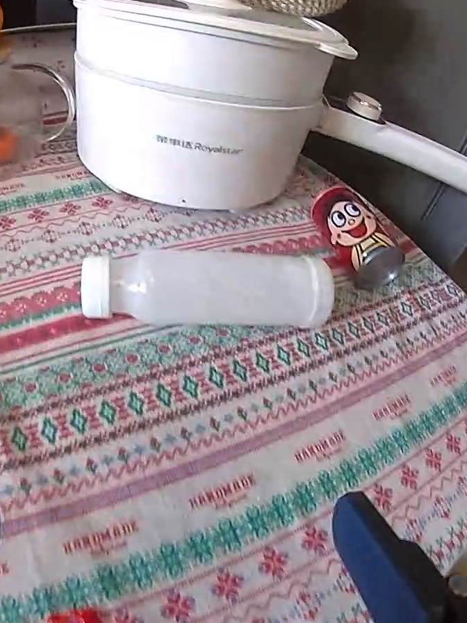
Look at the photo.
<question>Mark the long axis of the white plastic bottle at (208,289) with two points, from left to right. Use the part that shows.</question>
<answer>(80,288) and (335,295)</answer>
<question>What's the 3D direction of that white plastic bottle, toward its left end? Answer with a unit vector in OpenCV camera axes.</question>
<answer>(-0.97, -0.02, -0.26)</answer>
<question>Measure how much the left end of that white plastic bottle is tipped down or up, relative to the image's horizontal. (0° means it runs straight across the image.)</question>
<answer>2° up</answer>
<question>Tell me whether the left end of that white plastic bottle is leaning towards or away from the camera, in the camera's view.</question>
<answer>towards</answer>
